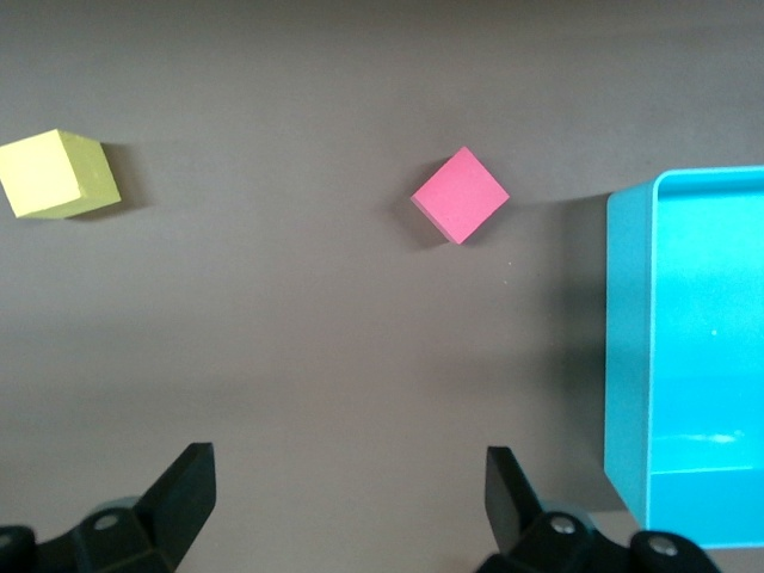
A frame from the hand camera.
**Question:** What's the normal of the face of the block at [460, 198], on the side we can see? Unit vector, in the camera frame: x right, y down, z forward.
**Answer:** x=-0.06, y=0.13, z=-0.99

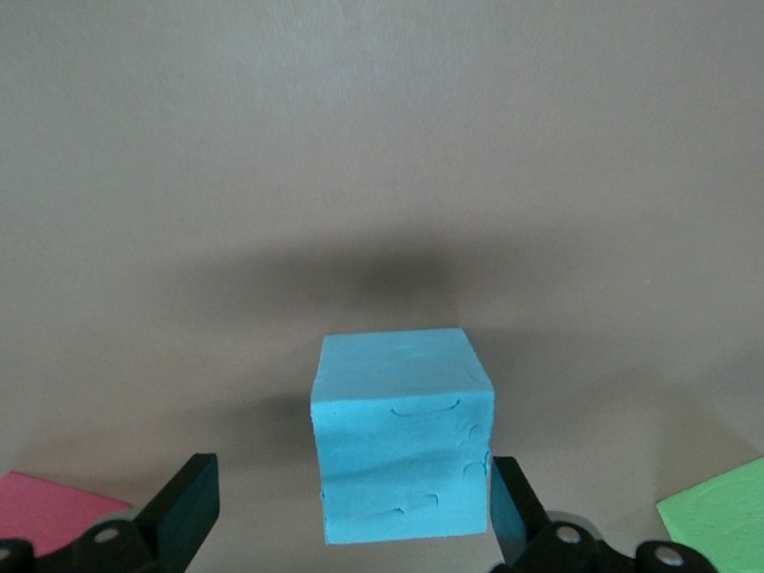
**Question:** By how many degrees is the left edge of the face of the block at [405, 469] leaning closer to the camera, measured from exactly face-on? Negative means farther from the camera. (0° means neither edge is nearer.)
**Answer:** 5

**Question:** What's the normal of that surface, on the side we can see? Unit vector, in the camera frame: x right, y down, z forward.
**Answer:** x=0.02, y=0.30, z=-0.96

